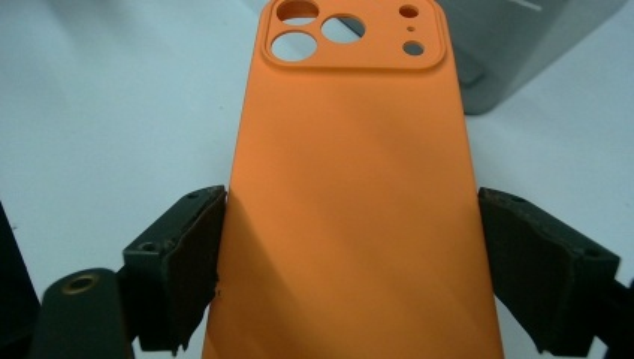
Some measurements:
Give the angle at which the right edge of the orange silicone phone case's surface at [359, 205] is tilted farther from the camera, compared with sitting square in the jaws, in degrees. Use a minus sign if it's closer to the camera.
-3
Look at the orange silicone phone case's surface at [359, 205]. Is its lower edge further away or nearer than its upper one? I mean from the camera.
Nearer
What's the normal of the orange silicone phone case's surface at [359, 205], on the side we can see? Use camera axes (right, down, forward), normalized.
[-0.05, -0.41, -0.91]
